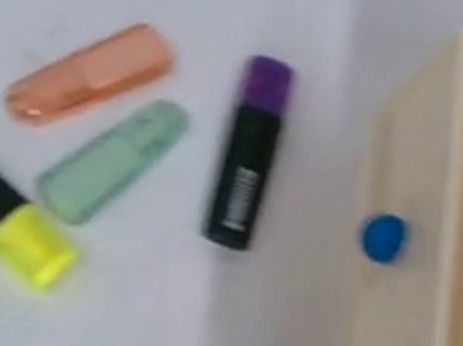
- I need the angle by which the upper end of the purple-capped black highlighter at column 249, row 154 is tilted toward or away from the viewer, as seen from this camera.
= 27° away
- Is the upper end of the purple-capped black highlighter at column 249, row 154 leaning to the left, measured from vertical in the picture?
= no
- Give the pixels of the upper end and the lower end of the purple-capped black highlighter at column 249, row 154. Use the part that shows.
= column 274, row 60 and column 224, row 246
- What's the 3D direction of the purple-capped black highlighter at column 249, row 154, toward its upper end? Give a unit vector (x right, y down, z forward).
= x=0.24, y=-0.87, z=0.43
